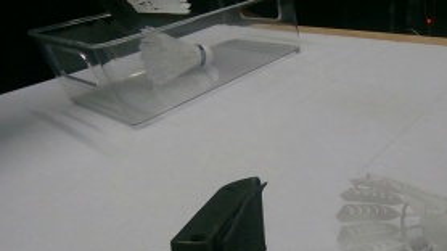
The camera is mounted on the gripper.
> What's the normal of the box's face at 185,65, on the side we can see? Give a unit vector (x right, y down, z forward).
x=0.64, y=0.32, z=-0.70
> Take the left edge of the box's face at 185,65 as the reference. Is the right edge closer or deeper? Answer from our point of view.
deeper
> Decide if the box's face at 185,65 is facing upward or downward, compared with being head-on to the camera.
down
